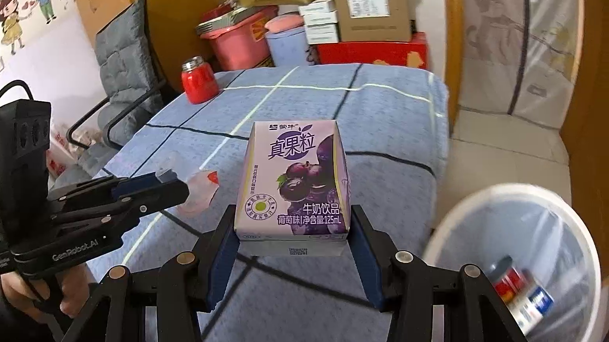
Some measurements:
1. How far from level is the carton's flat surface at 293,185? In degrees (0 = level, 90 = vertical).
15 degrees
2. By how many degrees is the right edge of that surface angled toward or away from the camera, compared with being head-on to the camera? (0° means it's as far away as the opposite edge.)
4 degrees toward the camera
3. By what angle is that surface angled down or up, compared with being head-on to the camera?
31 degrees up
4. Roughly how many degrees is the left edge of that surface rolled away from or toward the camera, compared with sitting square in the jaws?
4 degrees away from the camera
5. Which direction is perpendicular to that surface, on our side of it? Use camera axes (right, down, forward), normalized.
[-0.02, -0.57, -0.82]
